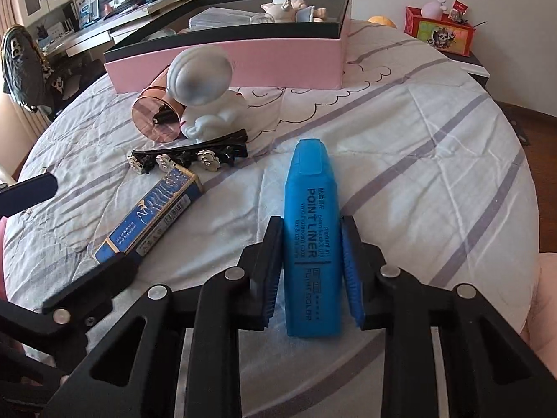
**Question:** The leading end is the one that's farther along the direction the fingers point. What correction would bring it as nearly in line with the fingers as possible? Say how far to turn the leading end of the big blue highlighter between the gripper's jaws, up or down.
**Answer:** turn it down by 39 deg

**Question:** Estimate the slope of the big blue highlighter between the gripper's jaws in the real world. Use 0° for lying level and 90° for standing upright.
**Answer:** 8 deg

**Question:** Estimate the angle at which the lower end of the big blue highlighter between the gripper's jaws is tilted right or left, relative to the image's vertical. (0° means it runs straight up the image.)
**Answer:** right by 2 deg

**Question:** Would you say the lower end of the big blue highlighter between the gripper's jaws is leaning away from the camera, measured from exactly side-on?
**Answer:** no

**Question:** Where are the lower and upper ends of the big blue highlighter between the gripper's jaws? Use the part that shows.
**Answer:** (316, 338) and (309, 139)

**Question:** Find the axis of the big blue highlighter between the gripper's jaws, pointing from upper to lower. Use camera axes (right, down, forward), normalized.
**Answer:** (-0.03, 0.90, -0.43)

